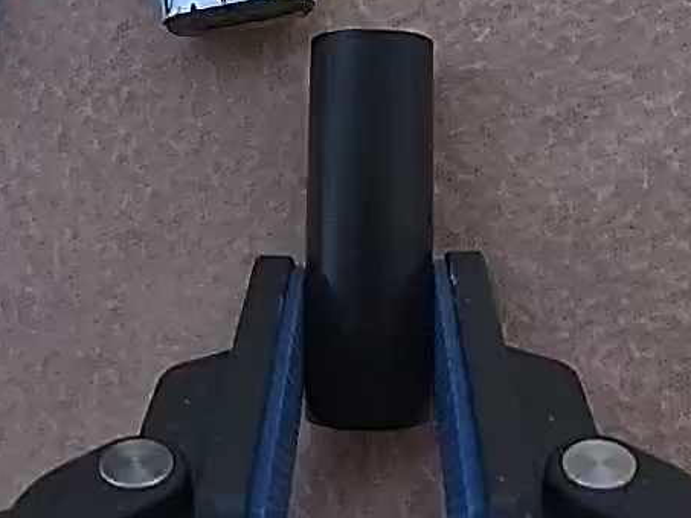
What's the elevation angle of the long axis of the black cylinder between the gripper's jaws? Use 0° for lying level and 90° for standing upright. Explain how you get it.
Ends: upper [361, 28]; lower [367, 430]
Axis, lower to upper (right, down, forward): x=-0.02, y=-1.00, z=-0.05
Up: x=-0.21, y=0.02, z=-0.98
Result: 2°

